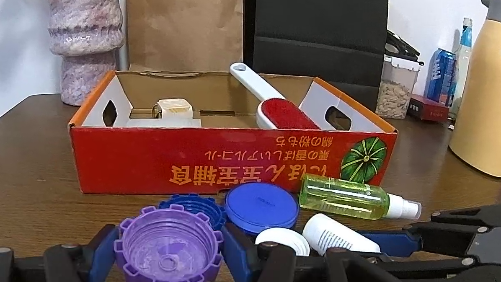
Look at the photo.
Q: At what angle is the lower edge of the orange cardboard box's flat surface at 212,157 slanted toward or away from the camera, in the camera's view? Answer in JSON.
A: {"direction": "away", "degrees": 30}
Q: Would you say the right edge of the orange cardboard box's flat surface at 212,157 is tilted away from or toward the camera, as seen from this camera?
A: away
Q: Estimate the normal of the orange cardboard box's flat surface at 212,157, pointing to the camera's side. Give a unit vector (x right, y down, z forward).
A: [0.23, 0.46, -0.86]
